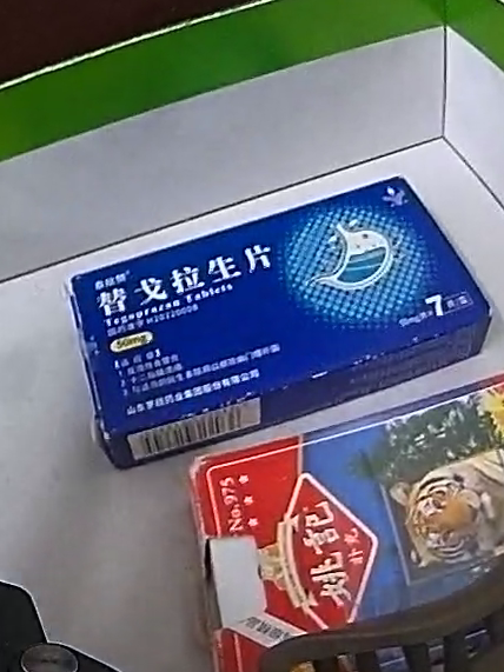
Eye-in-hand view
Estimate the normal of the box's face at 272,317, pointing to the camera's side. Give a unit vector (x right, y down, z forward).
[-0.04, -0.59, -0.81]
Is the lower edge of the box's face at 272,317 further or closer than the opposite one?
Closer
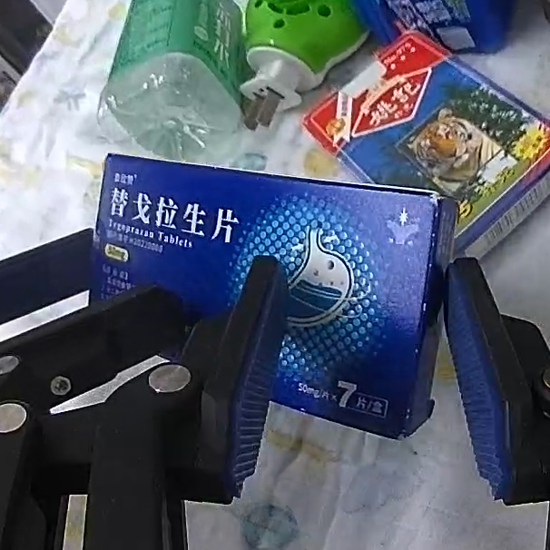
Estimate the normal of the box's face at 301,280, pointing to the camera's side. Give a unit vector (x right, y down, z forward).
[-0.55, 0.04, -0.83]
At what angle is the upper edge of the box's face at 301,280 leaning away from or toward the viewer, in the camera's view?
3° toward
